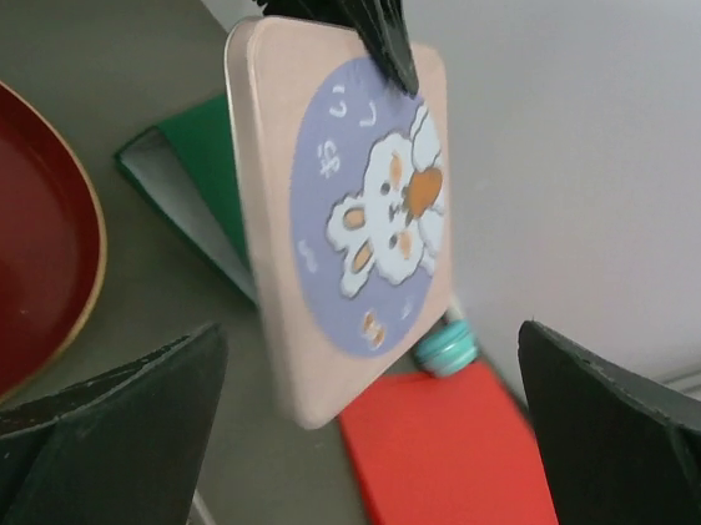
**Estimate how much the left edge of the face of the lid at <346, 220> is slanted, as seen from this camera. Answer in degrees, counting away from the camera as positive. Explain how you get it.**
Normal (right, down, forward): x=0.81, y=0.09, z=-0.58
Result: -53

